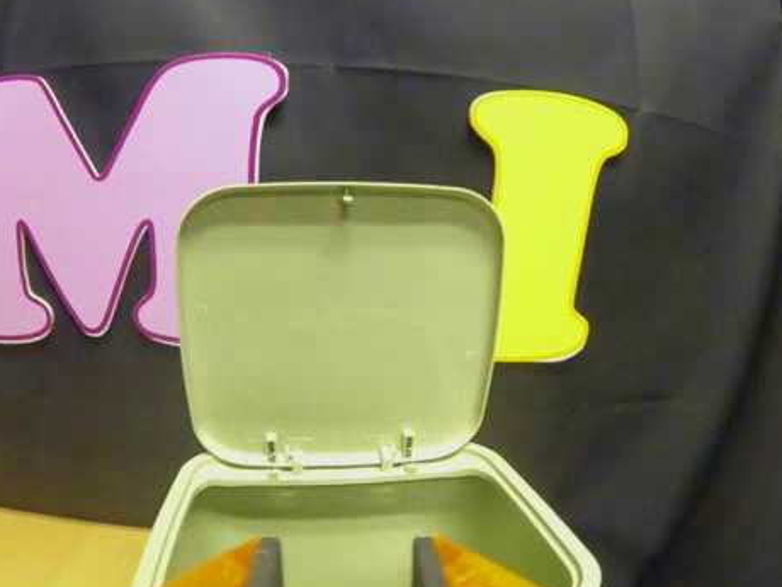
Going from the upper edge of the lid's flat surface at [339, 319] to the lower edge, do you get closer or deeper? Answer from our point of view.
Deeper
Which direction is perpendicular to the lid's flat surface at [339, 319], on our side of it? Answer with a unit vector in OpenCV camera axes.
x=0.19, y=0.25, z=-0.95
